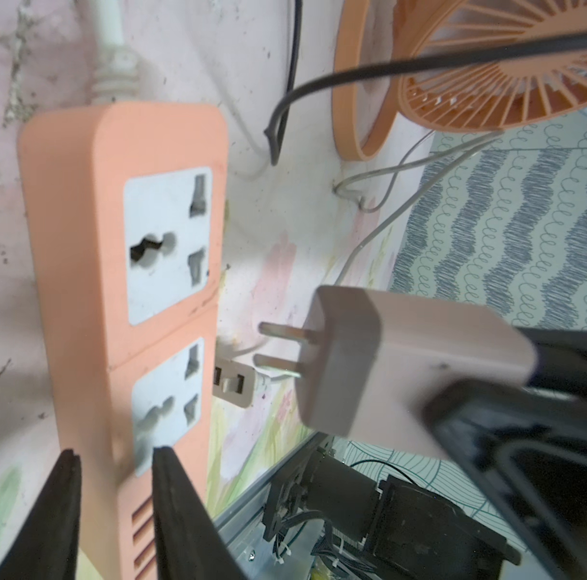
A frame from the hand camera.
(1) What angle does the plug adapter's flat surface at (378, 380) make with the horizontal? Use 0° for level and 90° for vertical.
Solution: 64°
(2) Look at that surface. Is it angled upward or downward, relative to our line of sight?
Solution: down
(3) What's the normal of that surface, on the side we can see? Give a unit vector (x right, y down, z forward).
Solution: (0.06, 0.42, -0.90)
